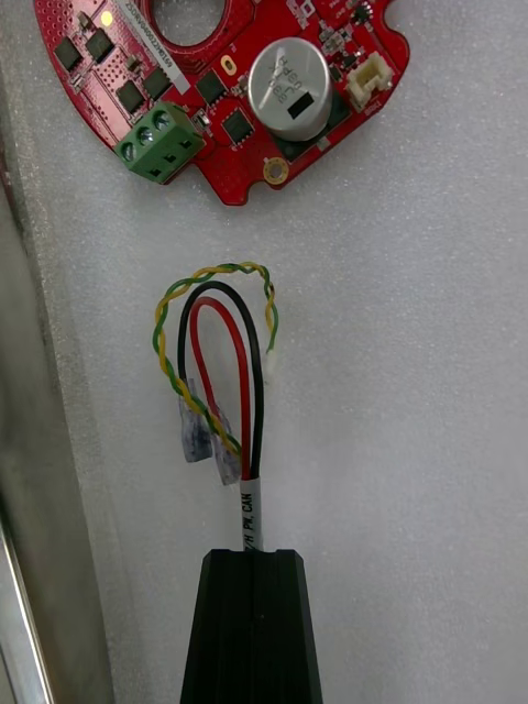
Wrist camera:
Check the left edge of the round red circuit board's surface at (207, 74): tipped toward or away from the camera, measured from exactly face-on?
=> away
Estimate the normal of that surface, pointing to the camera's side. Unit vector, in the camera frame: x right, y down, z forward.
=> (-0.21, 0.32, -0.92)
